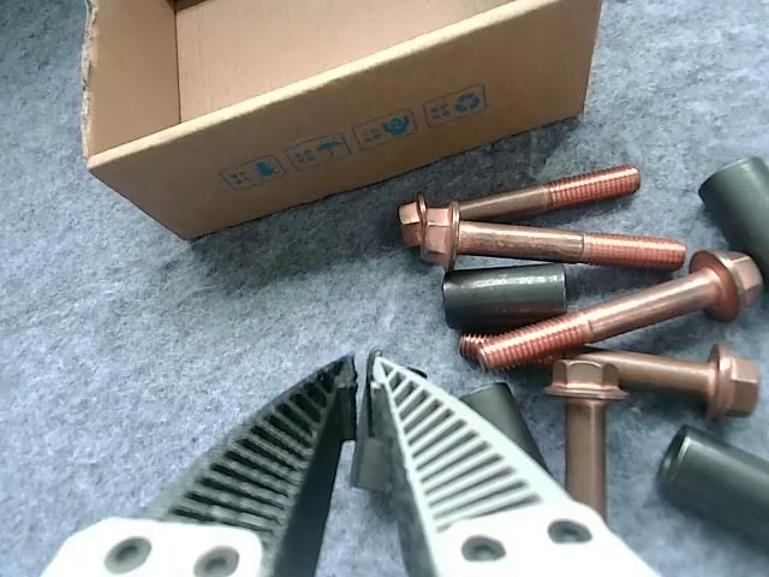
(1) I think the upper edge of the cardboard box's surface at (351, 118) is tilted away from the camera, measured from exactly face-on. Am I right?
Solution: no
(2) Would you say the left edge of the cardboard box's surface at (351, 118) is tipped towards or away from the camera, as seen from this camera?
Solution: towards
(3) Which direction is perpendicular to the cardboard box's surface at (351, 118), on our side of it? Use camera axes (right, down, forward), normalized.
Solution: x=0.20, y=0.89, z=-0.40
